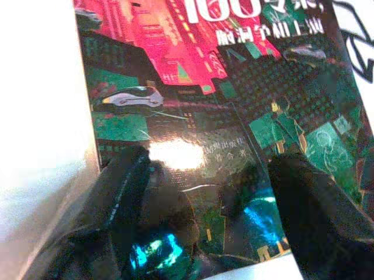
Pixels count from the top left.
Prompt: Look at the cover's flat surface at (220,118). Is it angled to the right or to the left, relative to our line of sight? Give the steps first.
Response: Normal (right, down, forward): [0.23, -0.16, -0.96]
Result: to the right

